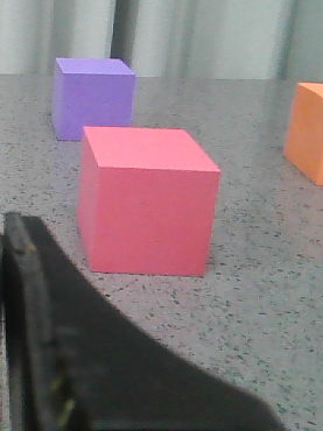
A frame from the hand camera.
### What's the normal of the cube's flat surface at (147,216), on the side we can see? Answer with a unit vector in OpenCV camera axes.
x=0.20, y=0.47, z=-0.86

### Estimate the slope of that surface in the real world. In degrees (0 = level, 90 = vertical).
90 degrees

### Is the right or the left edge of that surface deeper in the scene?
right

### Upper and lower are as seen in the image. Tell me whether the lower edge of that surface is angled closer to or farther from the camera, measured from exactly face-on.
farther

